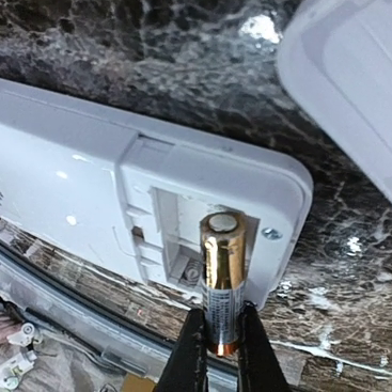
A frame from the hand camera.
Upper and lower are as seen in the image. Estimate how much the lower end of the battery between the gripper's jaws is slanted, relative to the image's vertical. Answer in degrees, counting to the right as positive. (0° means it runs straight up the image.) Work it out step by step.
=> Ends: lower (221, 356); upper (226, 212)
Result: -2
